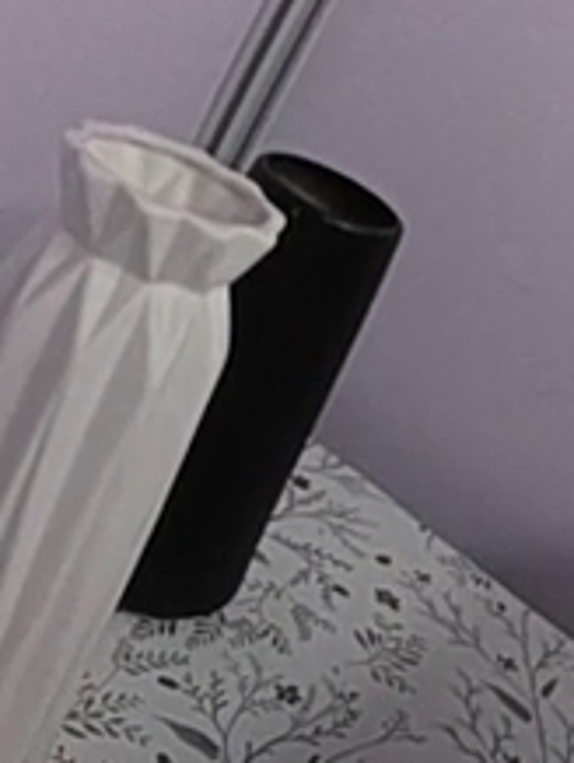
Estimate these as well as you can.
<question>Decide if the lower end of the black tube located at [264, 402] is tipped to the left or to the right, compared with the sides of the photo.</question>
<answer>To the left.</answer>
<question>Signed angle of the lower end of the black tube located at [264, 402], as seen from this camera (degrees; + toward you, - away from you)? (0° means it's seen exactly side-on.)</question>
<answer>-26</answer>
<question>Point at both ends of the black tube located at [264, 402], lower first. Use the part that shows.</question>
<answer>[175, 627] and [359, 179]</answer>
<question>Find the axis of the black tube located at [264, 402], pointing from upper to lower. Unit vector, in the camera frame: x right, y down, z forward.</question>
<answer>[-0.36, 0.85, 0.39]</answer>
